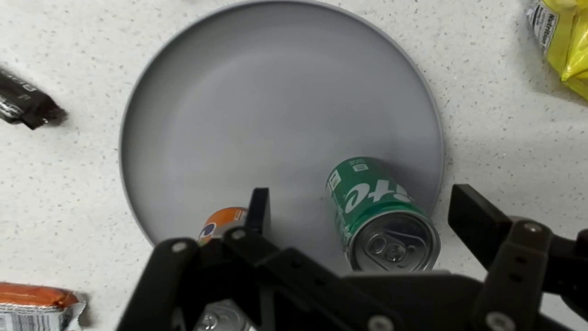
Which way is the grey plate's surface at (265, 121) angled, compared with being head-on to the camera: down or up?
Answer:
down
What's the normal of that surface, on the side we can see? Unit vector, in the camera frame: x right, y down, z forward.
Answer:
x=0.02, y=0.30, z=-0.95
